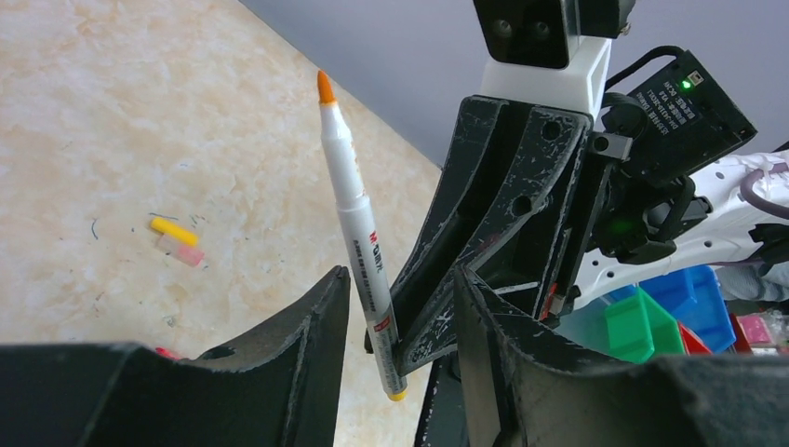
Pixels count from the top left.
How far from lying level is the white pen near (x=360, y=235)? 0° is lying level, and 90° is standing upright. 43°.
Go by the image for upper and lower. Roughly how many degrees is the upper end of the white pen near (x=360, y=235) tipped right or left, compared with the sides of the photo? 13° left.
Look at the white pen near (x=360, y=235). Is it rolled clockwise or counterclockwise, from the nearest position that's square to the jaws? Counterclockwise.
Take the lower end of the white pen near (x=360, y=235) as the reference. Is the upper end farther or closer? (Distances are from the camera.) Closer.
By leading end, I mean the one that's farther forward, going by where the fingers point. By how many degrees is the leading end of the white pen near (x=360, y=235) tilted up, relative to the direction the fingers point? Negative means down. 74
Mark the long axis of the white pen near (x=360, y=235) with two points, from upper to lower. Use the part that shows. (x=322, y=70) and (x=398, y=400)
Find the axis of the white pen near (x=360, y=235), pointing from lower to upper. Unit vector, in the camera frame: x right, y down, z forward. [-0.14, -0.82, -0.55]
